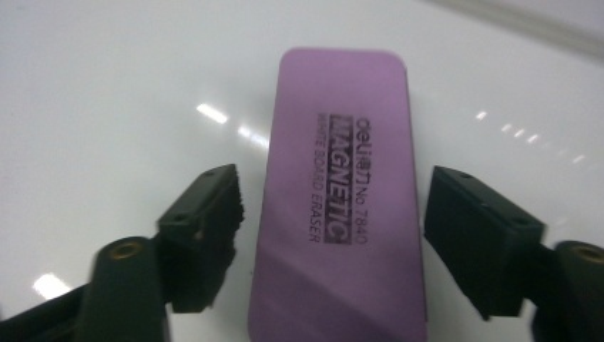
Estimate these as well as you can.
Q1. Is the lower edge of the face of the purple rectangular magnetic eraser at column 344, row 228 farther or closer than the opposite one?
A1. Closer

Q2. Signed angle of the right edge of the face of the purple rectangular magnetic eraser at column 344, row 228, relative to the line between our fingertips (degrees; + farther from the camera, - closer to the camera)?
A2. -2

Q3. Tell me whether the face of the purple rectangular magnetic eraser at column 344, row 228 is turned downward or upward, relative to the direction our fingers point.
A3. Upward

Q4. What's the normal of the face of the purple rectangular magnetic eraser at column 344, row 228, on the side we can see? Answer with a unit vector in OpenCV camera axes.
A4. x=-0.03, y=-0.37, z=-0.93

